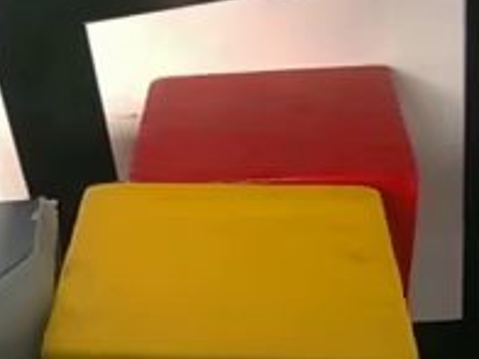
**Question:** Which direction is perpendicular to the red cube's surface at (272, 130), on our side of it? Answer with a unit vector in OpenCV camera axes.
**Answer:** x=-0.04, y=-0.88, z=-0.48

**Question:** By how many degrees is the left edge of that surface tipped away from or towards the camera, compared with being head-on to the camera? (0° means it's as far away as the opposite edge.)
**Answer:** away from the camera by 3°

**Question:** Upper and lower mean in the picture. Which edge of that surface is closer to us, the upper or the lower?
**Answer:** the lower edge

